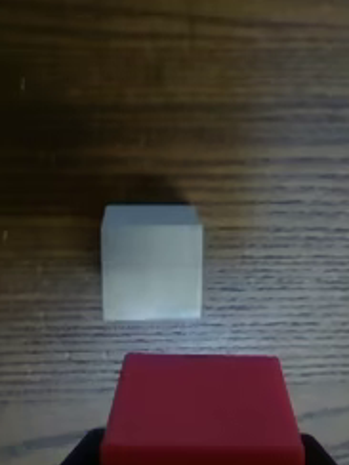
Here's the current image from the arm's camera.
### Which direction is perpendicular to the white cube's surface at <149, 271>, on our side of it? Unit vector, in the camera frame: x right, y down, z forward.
x=0.07, y=0.26, z=-0.96

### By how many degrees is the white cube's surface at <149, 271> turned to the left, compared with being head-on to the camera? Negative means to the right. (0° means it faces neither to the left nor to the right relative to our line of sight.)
-2

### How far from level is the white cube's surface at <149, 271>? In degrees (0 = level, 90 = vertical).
2 degrees

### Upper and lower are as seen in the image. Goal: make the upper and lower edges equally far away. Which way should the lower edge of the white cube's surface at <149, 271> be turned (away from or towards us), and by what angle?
turn it towards us by 18 degrees

